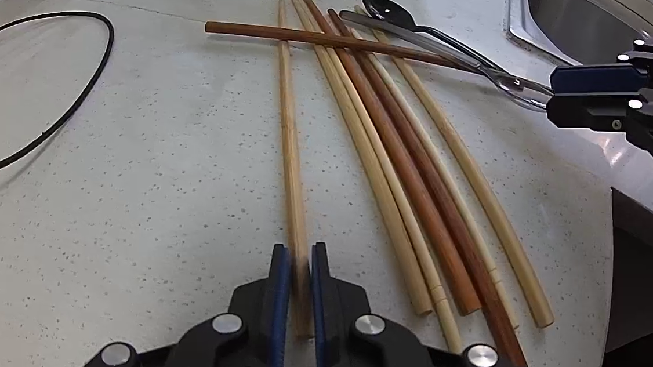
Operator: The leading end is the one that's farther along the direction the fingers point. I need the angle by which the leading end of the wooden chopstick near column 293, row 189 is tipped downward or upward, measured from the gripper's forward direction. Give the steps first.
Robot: Ends: upper column 283, row 40; lower column 305, row 338
Axis, lower to upper (right, down, forward): [-0.11, -0.81, 0.58]
Fingers: [-0.07, -0.30, 0.95]
Result: upward by 37 deg
